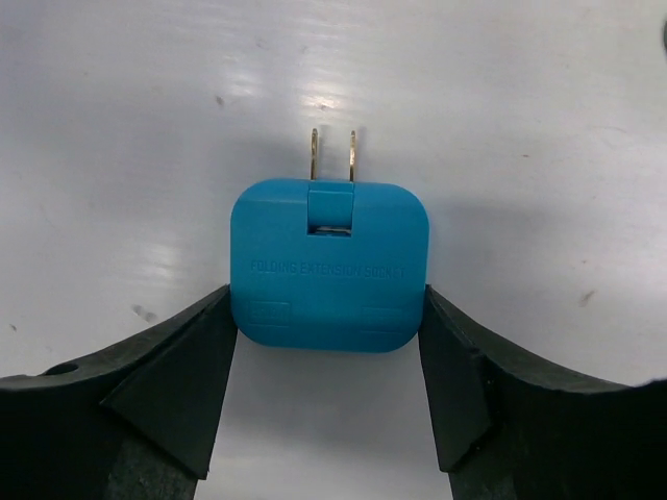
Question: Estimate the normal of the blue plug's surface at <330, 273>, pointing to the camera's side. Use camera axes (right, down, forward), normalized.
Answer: x=-0.04, y=0.12, z=-0.99

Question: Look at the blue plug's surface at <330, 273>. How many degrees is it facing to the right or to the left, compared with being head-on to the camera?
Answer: Left by 3°

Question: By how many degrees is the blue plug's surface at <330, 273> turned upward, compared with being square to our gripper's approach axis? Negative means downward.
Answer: 44

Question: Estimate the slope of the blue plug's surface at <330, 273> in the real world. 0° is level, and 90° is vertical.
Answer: 3°

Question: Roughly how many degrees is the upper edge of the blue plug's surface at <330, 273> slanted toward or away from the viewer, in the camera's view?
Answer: Toward by 10°

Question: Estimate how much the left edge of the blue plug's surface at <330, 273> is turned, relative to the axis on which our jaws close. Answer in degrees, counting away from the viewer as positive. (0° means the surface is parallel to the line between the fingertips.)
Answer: 0

